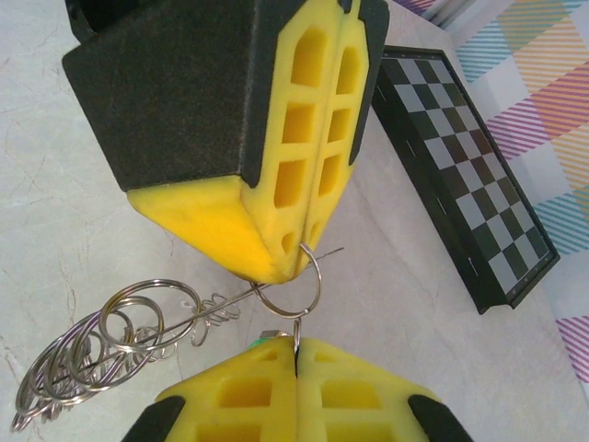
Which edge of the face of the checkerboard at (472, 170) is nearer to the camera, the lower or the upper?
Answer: The lower edge.
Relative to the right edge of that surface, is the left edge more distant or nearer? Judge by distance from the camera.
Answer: Nearer.
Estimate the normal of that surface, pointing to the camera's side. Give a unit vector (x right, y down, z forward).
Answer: (0.52, -0.36, -0.78)
